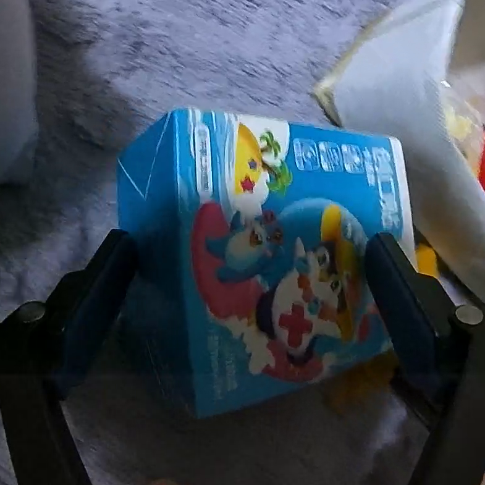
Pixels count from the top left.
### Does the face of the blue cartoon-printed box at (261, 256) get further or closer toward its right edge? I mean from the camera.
Further.

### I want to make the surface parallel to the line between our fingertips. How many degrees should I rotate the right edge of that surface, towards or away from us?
Turn it 30 deg towards us.

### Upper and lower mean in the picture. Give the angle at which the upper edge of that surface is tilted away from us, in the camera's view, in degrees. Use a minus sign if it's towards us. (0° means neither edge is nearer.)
-3

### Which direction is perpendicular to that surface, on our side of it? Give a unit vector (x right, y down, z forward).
(0.49, 0.02, -0.87)

